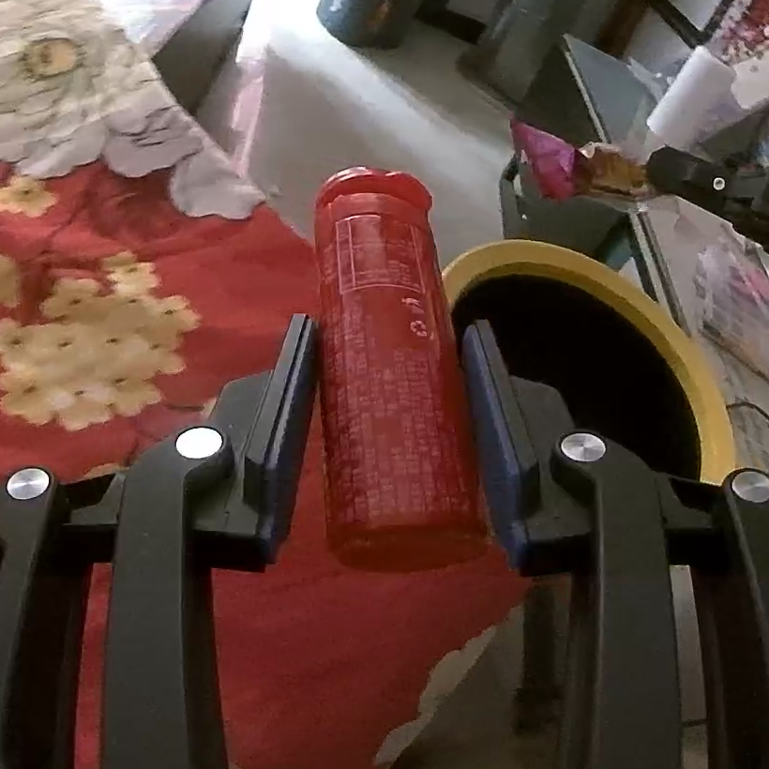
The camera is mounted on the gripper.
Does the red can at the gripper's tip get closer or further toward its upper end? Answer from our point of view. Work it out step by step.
Ends: upper 367,167; lower 411,572
Axis, lower to upper (right, down, forward): [-0.09, -0.89, 0.44]
Result: Further.
